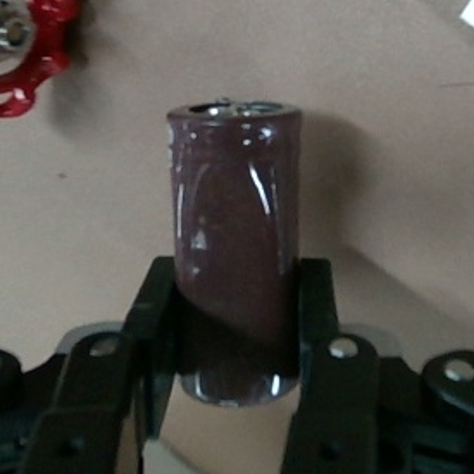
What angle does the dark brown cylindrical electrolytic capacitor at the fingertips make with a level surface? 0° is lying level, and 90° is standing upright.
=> 0 deg
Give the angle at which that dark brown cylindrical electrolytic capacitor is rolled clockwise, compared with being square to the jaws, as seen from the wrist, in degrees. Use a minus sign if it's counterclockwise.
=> 1
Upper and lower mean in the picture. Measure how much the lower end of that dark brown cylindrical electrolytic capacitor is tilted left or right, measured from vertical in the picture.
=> 0 deg
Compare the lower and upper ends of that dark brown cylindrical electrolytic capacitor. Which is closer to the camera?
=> the upper end
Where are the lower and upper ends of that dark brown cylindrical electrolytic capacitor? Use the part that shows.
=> (235, 406) and (233, 100)
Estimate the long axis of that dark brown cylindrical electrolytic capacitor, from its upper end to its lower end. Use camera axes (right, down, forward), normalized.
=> (0.01, 0.95, 0.31)
